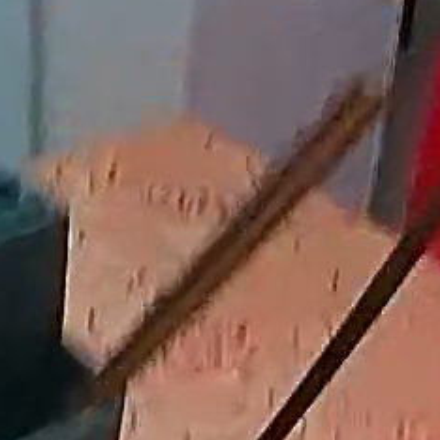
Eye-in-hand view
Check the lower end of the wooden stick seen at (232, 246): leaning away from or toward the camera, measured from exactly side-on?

Away.

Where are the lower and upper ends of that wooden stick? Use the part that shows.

(82, 404) and (374, 83)

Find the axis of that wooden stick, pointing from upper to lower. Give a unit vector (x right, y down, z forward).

x=-0.66, y=0.71, z=0.24

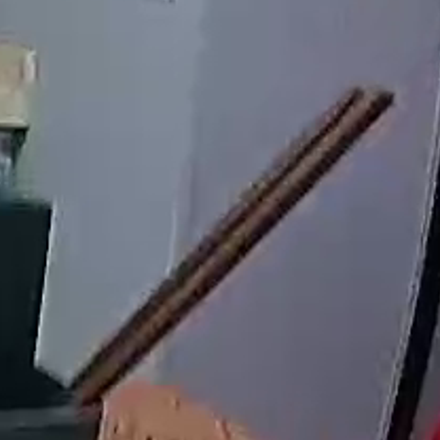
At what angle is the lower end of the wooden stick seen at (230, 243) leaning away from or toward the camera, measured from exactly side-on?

Toward by 4 deg.

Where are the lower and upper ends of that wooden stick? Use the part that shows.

(74, 400) and (381, 87)

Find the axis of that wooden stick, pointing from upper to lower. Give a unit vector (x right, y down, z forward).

x=-0.71, y=0.70, z=-0.08

